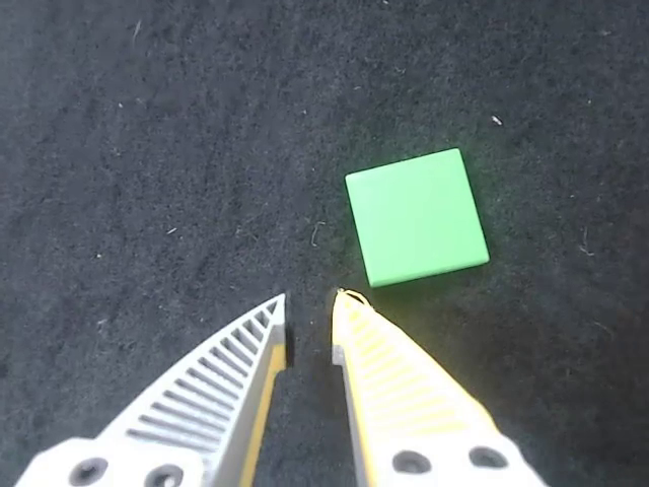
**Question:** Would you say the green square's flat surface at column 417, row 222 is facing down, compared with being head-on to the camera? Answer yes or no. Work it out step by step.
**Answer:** Normal (right, down, forward): x=-0.13, y=-0.16, z=-0.98
Result: no

